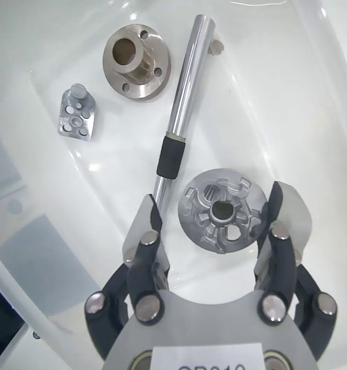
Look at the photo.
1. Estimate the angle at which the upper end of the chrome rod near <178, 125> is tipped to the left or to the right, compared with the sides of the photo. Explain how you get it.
Ends: upper <206, 15>; lower <157, 216>
Result: 14 degrees right
